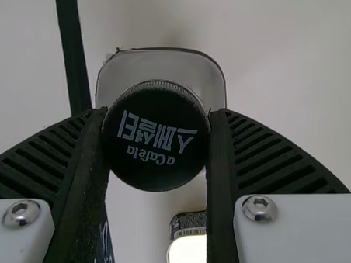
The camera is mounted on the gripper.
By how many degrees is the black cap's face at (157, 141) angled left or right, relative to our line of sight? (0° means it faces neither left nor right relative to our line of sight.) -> left by 5°
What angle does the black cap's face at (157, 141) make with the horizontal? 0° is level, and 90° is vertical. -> 4°
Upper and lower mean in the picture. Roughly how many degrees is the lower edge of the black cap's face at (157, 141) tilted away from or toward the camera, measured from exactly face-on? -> away by 17°
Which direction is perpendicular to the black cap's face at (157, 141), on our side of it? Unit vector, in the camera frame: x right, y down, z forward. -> x=-0.03, y=0.27, z=-0.96
